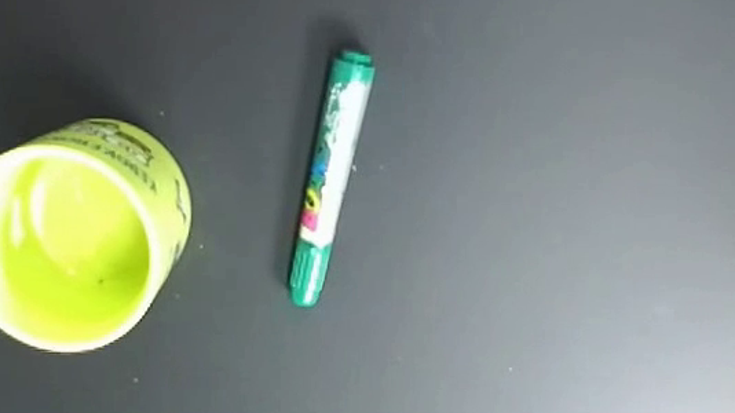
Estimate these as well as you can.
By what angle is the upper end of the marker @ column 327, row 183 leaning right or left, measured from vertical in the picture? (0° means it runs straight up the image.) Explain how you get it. Ends: upper column 353, row 50; lower column 302, row 306
Result: 11 degrees right
